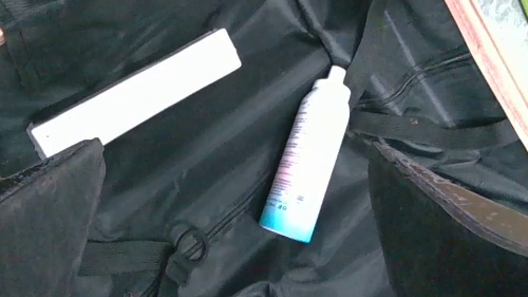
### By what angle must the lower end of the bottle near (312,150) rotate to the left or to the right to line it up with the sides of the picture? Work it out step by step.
Ends: lower (283,235); upper (341,67)
Result: turn it to the right by 19 degrees

